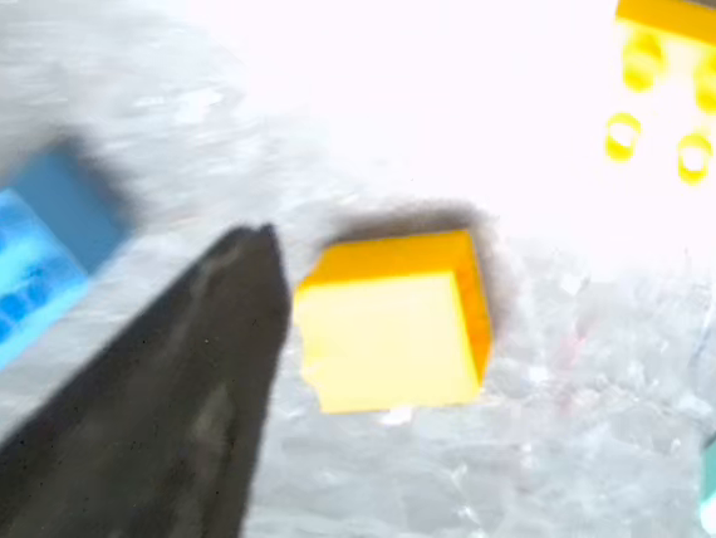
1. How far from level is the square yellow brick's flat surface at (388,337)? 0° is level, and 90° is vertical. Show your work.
Normal (right, down, forward): [-0.35, 0.58, -0.74]
Up: [-0.35, 0.60, -0.72]
Result: 1°
